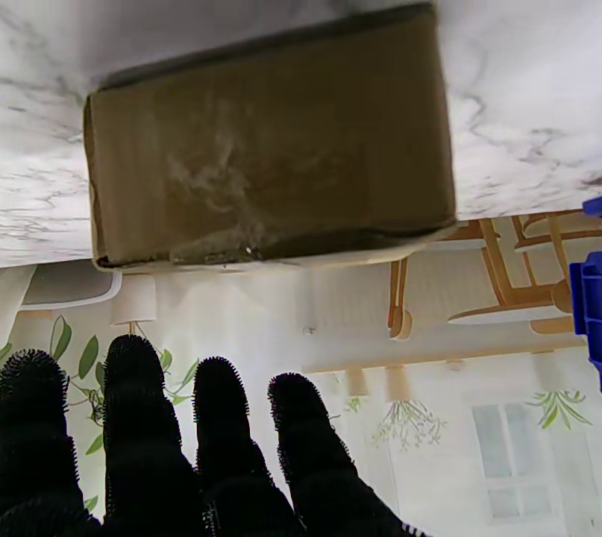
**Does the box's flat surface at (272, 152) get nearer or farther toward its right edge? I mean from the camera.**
Nearer.

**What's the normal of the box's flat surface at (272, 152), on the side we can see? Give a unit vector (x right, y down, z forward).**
(-0.14, 0.09, -0.99)

